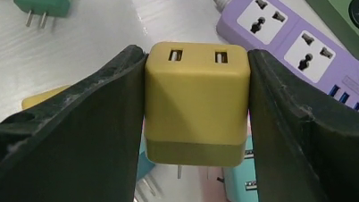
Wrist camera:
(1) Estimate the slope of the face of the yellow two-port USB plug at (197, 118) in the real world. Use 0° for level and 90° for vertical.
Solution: 37°.
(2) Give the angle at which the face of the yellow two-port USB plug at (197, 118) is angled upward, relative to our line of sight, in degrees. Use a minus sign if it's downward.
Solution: -31
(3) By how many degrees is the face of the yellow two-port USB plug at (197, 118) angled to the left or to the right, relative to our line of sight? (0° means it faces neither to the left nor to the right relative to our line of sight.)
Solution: Left by 3°.
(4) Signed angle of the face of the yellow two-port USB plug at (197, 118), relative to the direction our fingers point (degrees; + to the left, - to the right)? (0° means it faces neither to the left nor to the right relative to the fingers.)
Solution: 2
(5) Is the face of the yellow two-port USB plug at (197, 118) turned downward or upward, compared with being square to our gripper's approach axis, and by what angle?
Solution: Up by 36°.
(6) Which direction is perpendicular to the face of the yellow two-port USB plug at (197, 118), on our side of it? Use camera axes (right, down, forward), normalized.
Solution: (-0.10, 0.47, -0.88)
